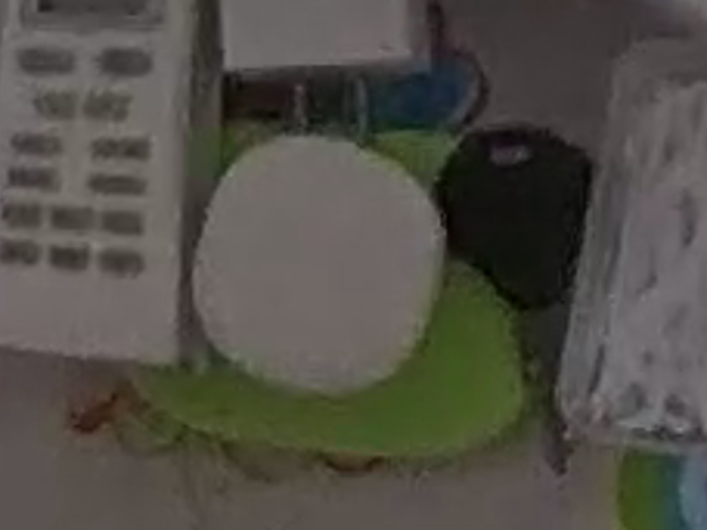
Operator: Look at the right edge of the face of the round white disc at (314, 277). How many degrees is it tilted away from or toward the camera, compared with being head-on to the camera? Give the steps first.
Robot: Normal (right, down, forward): [-0.28, -0.09, -0.96]
Result: 17° toward the camera
